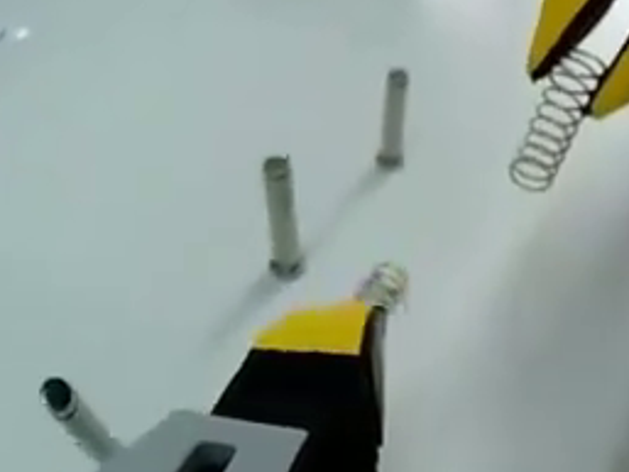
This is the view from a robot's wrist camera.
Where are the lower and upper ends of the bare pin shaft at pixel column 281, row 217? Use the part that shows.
column 289, row 277 and column 275, row 157
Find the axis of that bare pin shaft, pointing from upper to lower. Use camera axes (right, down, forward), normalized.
x=0.03, y=0.71, z=0.71
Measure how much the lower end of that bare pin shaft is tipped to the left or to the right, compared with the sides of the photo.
6° to the right
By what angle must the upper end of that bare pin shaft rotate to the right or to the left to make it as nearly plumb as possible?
0°
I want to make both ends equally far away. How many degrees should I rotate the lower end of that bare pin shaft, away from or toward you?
turn it 44° toward me
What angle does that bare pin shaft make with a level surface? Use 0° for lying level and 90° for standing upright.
89°
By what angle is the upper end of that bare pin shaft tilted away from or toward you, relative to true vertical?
1° toward me
